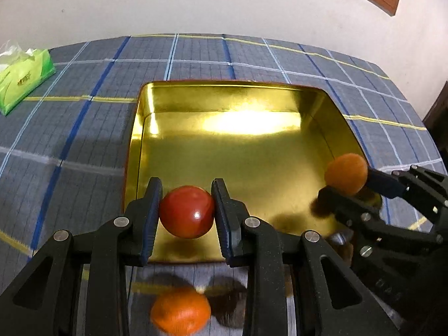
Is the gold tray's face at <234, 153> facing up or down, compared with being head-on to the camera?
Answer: up
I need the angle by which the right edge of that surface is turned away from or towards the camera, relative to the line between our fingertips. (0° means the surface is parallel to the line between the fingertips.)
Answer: away from the camera by 1 deg
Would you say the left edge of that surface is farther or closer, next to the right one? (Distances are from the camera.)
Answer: closer
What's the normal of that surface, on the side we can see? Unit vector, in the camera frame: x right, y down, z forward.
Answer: [0.18, -0.48, -0.86]
